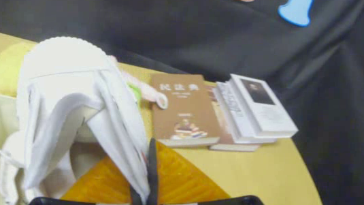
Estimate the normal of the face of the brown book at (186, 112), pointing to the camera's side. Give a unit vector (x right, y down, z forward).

x=0.17, y=-0.71, z=-0.68

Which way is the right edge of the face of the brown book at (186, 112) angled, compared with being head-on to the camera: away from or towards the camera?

Away from the camera.

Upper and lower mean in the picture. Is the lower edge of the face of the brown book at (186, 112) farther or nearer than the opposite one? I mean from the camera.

Nearer.

